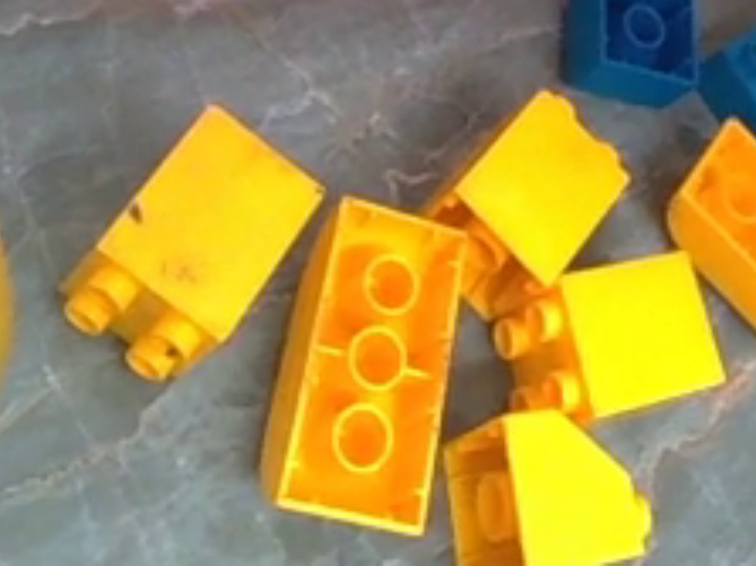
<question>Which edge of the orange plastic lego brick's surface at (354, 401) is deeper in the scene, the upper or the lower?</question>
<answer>Upper.</answer>
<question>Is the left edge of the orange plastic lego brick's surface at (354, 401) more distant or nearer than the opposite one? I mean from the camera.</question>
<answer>Nearer.</answer>
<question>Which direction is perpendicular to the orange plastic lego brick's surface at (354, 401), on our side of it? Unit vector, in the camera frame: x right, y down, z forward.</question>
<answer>[0.31, -0.27, -0.91]</answer>
